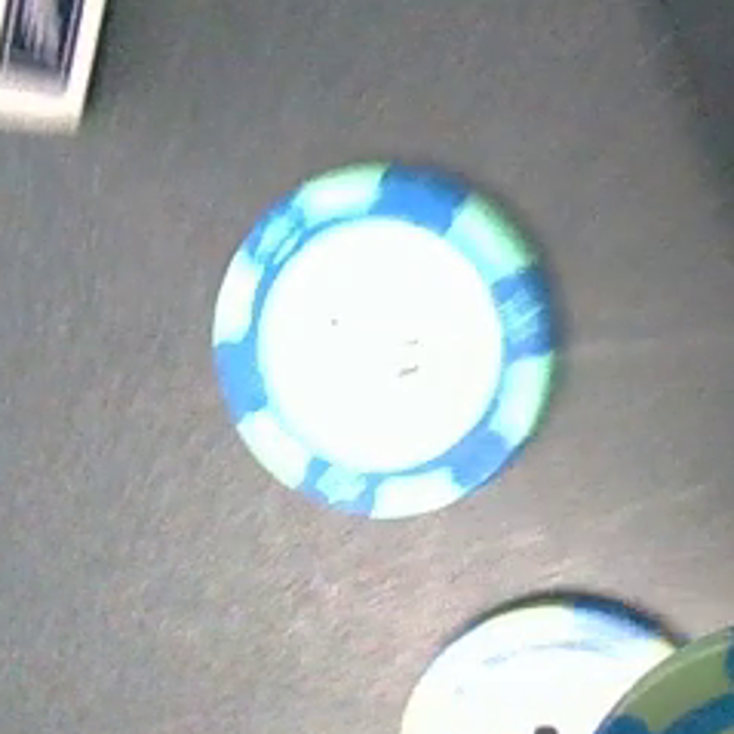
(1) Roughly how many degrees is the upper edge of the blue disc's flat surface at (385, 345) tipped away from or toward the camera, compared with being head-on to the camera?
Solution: Toward the camera by 6 degrees.
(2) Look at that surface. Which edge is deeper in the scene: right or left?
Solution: The left edge.
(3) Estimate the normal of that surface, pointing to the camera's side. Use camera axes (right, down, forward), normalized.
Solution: (-0.39, 0.11, -0.91)
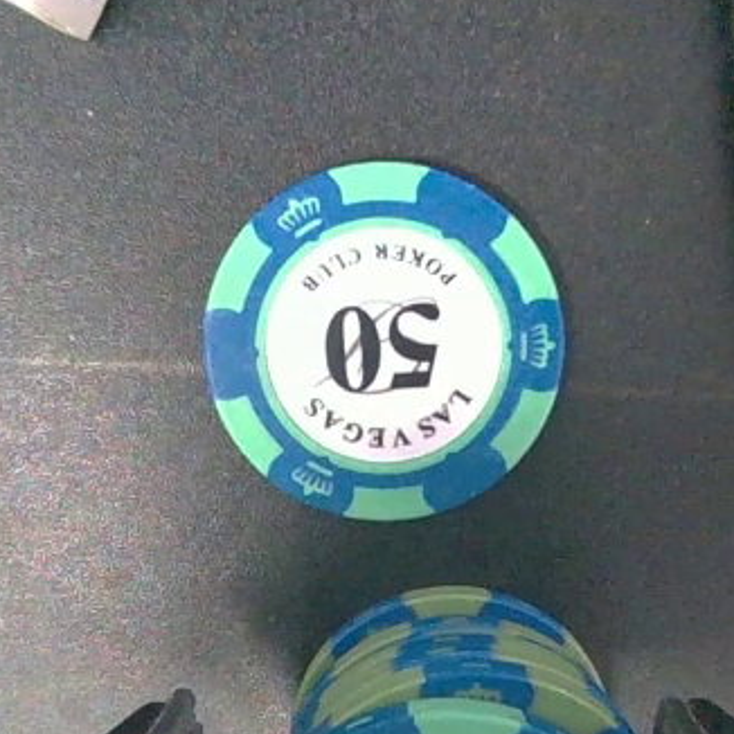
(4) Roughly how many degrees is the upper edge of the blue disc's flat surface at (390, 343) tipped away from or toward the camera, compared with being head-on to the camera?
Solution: Toward the camera by 8 degrees.
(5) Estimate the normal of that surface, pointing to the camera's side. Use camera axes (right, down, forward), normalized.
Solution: (-0.01, 0.16, -0.99)
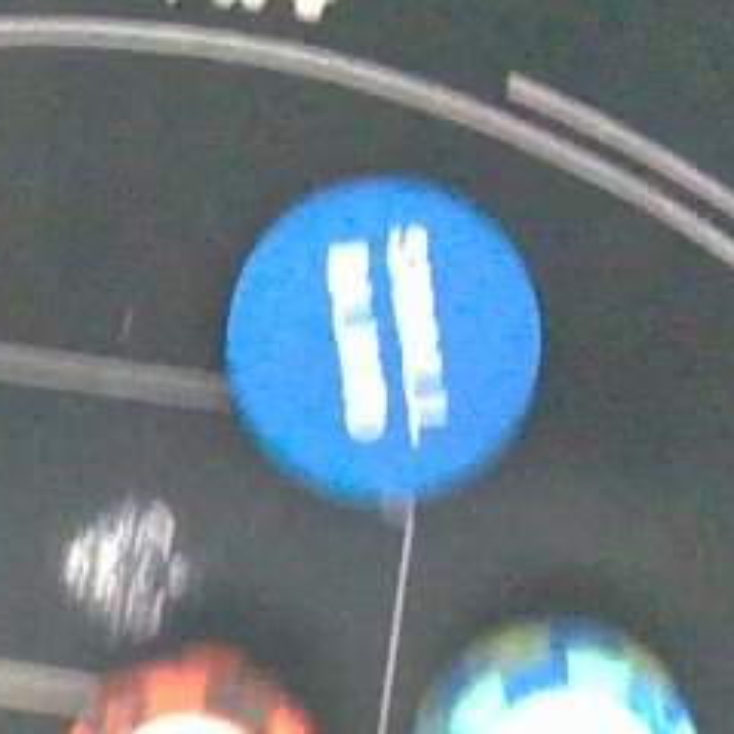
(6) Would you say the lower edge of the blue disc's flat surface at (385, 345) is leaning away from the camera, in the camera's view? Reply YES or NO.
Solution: NO
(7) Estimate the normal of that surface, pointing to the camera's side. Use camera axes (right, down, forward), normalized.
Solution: (0.17, -0.26, -0.95)
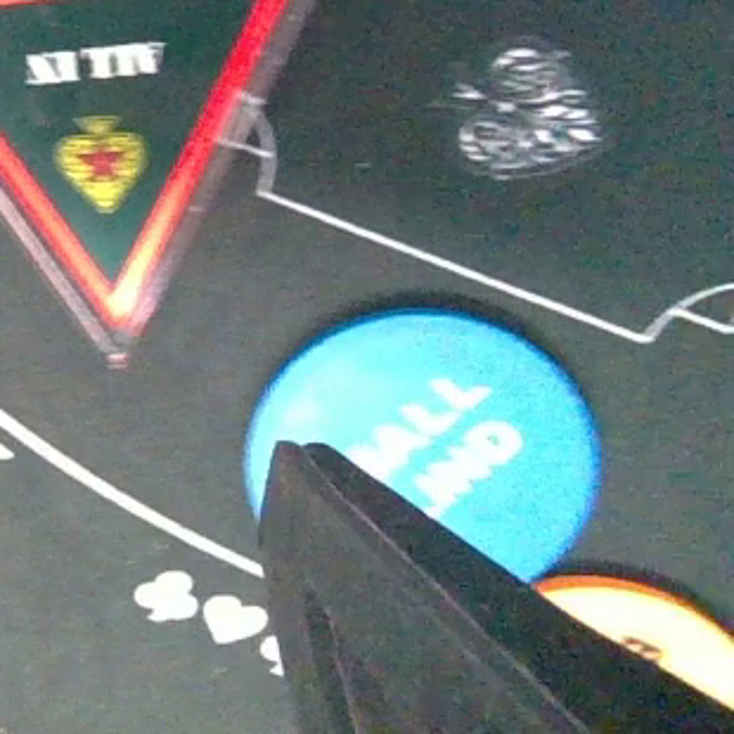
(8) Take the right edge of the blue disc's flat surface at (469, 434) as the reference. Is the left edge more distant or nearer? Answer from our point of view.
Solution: Nearer.
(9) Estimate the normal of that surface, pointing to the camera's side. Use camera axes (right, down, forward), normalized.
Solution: (0.21, 0.29, -0.93)
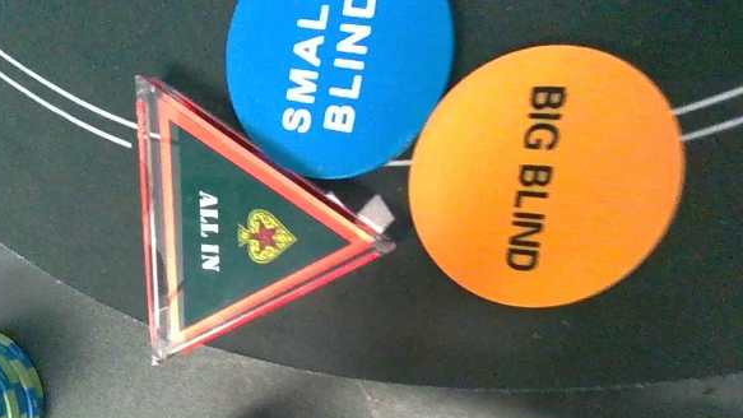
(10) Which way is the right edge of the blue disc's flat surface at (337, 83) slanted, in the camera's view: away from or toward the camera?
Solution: Toward the camera.
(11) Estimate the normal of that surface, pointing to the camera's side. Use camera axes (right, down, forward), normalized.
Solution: (-0.23, 0.09, -0.97)
